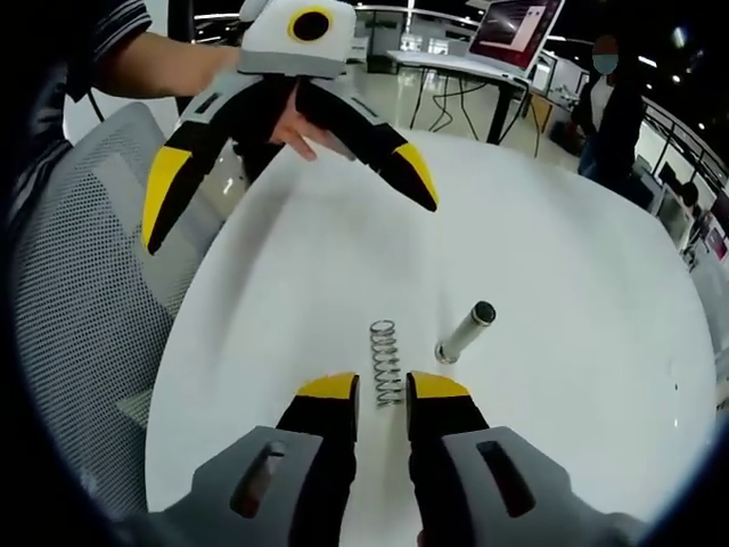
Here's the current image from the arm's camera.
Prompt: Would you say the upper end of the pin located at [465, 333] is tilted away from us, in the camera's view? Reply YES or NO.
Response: NO

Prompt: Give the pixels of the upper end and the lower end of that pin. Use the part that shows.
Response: [491, 305] and [438, 360]

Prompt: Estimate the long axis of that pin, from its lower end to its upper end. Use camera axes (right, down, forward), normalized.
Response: [0.00, -0.58, -0.82]

